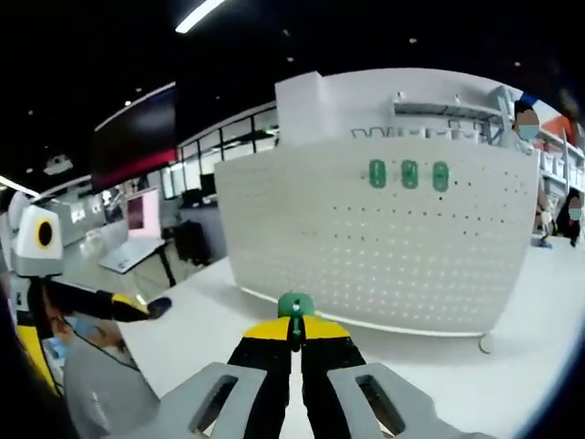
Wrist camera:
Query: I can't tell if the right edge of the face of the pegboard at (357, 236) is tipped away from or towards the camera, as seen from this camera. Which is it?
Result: Towards.
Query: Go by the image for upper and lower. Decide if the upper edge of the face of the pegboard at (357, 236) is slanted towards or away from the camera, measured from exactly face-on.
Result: Towards.
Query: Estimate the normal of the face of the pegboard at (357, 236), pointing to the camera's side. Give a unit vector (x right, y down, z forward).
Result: x=-0.52, y=0.27, z=-0.81
